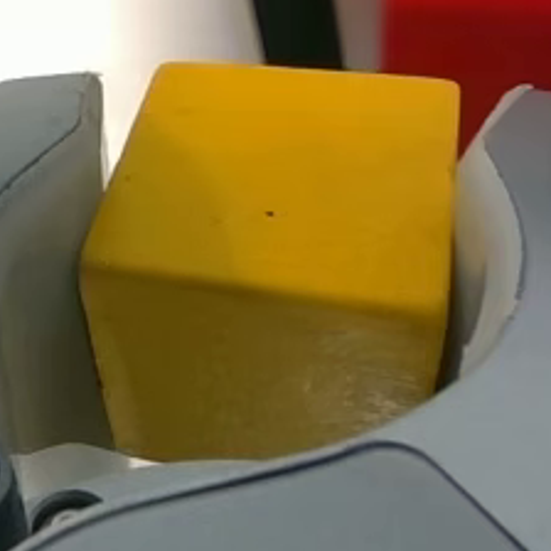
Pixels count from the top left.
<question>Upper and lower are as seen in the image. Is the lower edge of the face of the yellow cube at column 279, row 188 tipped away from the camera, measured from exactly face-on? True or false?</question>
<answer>False</answer>
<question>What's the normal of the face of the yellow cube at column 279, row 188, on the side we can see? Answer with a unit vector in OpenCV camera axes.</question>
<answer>x=-0.01, y=-0.59, z=-0.80</answer>
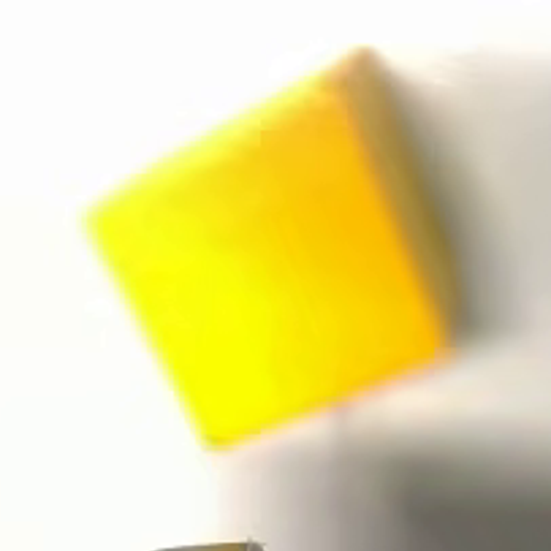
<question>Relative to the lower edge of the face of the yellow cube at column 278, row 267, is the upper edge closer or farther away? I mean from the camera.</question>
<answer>Closer</answer>
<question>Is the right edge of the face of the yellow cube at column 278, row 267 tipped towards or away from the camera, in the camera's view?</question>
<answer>Towards</answer>
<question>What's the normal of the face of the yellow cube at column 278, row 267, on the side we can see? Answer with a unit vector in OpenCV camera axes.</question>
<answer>x=-0.15, y=0.27, z=-0.95</answer>
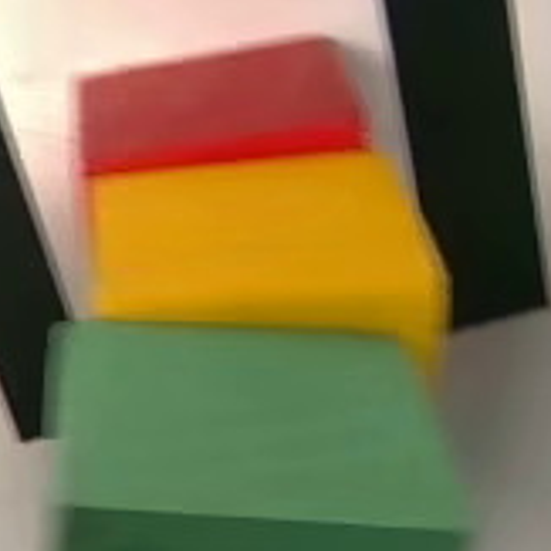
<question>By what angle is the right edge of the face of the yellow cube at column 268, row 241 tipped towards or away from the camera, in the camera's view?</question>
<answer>3 deg towards</answer>
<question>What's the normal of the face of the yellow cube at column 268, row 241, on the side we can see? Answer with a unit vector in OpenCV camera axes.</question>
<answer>x=-0.02, y=-0.88, z=-0.47</answer>
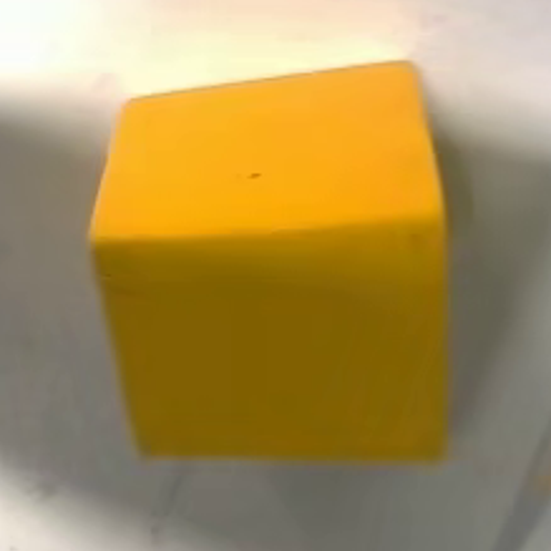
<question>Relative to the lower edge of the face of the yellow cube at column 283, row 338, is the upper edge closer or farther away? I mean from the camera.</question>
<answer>Closer</answer>
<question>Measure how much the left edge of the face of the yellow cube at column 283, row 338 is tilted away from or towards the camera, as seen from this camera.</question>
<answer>0 deg</answer>
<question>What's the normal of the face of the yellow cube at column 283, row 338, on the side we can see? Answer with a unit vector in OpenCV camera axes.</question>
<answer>x=0.00, y=0.58, z=-0.81</answer>
